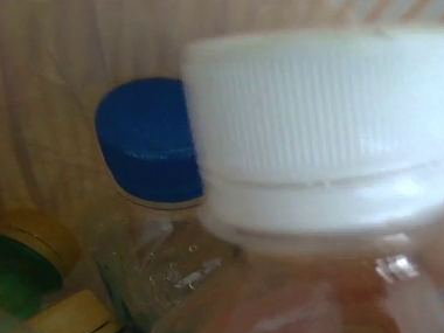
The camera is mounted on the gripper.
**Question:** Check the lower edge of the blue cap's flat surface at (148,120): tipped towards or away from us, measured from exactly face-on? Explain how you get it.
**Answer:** Normal (right, down, forward): x=0.09, y=-0.44, z=-0.89
Result: Towards.

